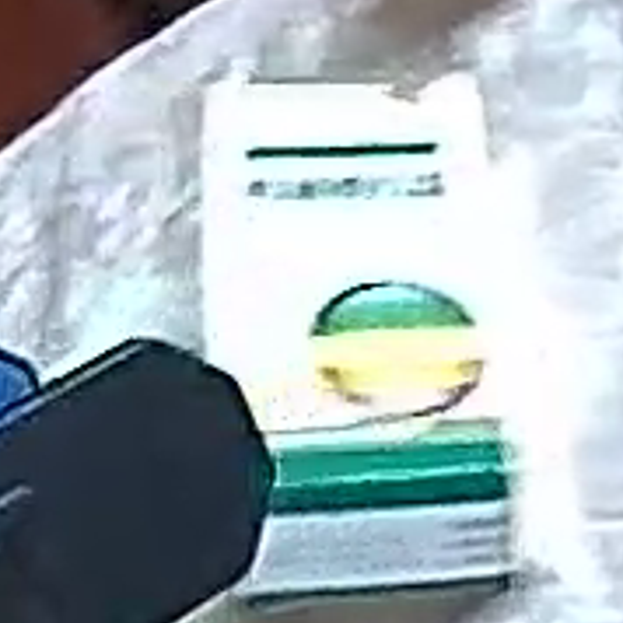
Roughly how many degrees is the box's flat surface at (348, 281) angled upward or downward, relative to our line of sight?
Up by 49°

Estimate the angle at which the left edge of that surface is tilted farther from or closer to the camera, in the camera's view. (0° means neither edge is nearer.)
Closer by 2°

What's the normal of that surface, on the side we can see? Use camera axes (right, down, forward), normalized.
[0.00, -0.74, -0.67]

